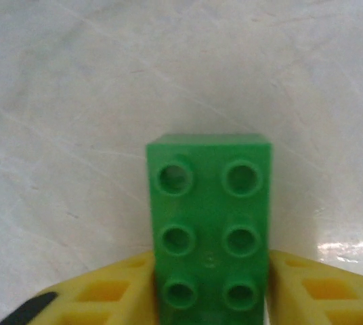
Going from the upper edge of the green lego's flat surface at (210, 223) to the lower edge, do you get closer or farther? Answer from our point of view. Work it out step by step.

Normal (right, down, forward): (-0.14, 0.23, -0.96)
Result: farther

